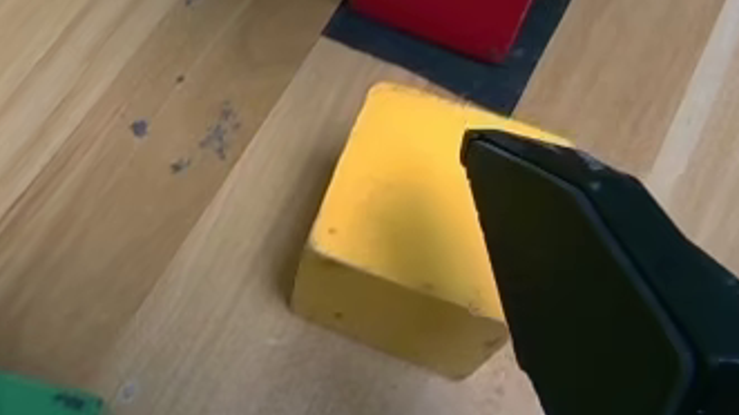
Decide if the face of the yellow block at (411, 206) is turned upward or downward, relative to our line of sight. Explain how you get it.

Normal (right, down, forward): [0.16, -0.41, -0.90]
Result: upward

